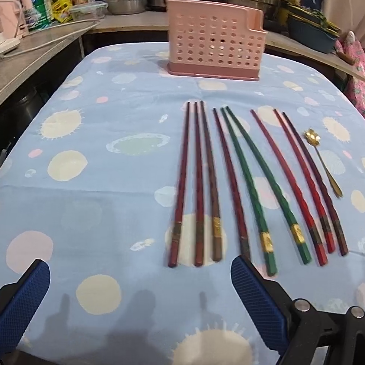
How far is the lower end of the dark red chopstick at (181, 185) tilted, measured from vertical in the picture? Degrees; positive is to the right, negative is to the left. -6
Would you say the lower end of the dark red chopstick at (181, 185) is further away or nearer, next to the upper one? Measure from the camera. Nearer
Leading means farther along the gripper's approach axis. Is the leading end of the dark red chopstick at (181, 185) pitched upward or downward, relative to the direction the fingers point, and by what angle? Up by 39 deg
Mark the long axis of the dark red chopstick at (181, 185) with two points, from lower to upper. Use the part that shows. (171, 267) and (187, 102)
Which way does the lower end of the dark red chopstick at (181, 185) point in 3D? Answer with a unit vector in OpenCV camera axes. (-0.07, 0.77, -0.64)
